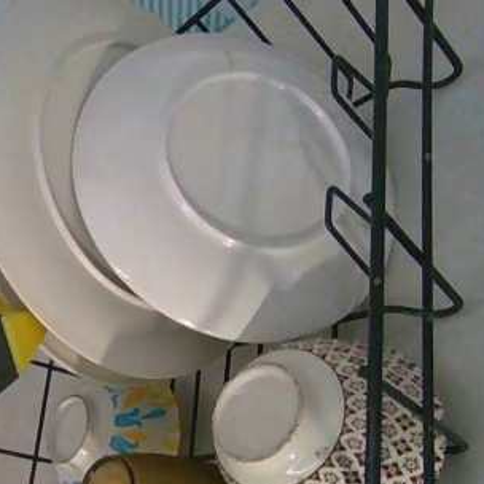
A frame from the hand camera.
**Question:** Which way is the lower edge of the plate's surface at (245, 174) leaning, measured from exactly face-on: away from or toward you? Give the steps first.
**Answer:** Normal (right, down, forward): (0.43, -0.44, -0.79)
Result: Toward.

